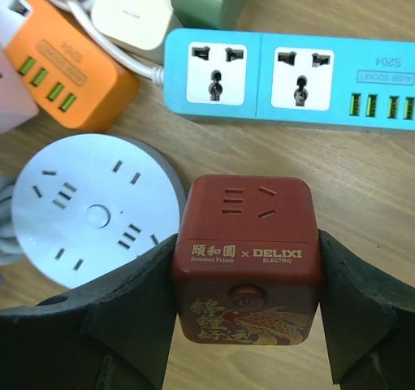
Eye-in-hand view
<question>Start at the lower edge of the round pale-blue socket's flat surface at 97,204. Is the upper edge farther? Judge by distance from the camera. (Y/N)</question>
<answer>N</answer>
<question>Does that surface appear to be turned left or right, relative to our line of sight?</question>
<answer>Left.</answer>
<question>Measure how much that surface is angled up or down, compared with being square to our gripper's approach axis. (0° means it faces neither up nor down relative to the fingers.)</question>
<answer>Up by 42 degrees.</answer>
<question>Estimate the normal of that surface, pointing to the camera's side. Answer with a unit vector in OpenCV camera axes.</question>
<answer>x=-0.11, y=0.13, z=-0.98</answer>
